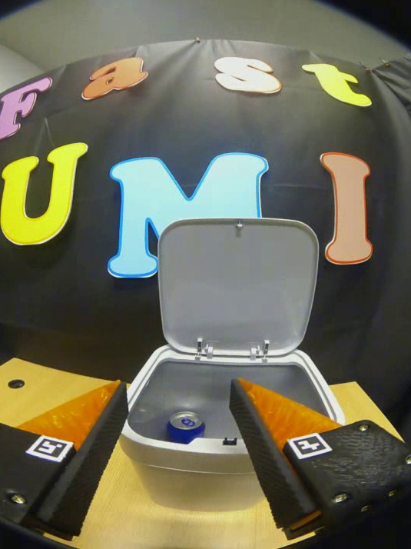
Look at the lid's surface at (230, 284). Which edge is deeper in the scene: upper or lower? lower
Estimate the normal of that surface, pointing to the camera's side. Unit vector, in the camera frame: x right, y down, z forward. x=-0.08, y=0.27, z=-0.96
